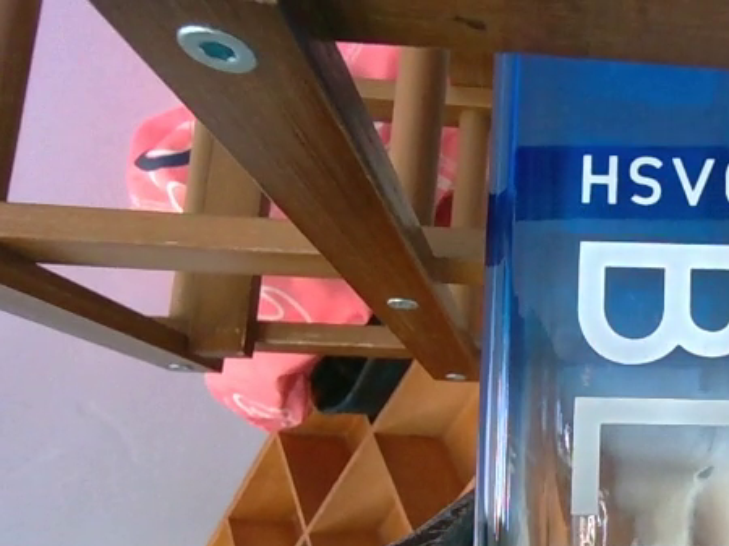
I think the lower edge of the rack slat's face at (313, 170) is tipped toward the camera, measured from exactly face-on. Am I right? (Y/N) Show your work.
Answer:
Normal (right, down, forward): (-0.01, 0.95, -0.31)
Result: N
